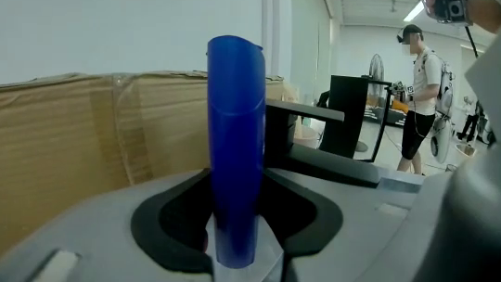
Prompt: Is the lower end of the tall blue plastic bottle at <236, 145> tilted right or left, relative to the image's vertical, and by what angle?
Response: 0 degrees.

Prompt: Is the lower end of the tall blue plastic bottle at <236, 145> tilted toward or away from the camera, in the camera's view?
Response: Away.

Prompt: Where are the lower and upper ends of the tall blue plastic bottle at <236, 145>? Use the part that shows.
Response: <234, 267> and <235, 36>

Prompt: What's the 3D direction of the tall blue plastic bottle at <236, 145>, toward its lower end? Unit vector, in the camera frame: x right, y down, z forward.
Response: [-0.03, 0.94, 0.35]

